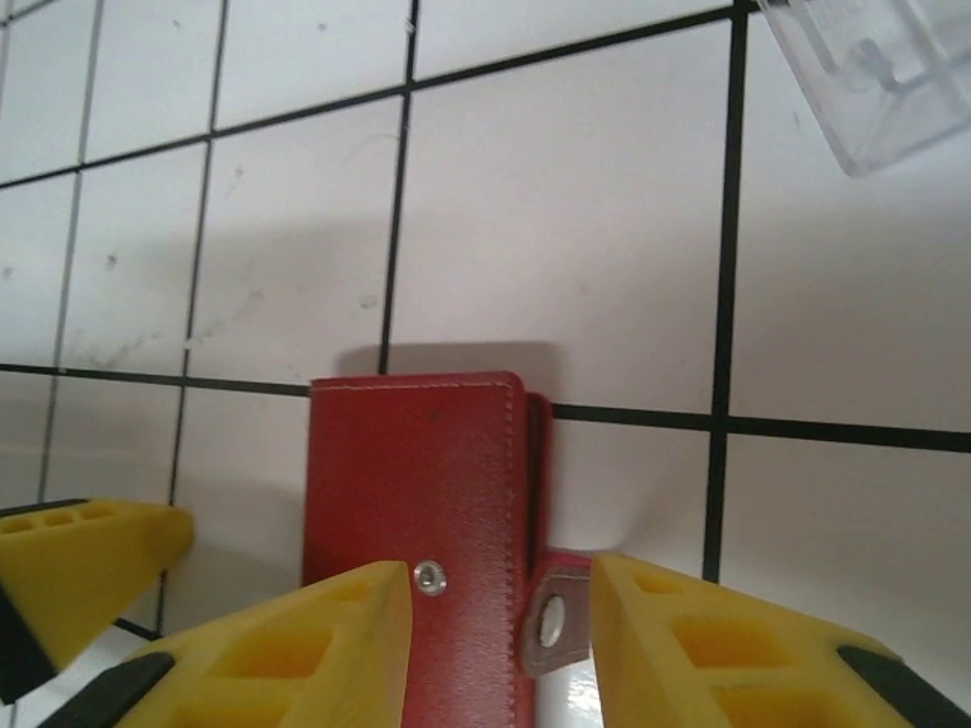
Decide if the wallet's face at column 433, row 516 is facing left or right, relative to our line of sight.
left

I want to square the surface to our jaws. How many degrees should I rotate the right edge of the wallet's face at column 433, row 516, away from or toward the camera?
turn it 28° away from the camera

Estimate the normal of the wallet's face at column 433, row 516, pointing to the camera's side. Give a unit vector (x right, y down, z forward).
x=-0.48, y=-0.07, z=-0.88

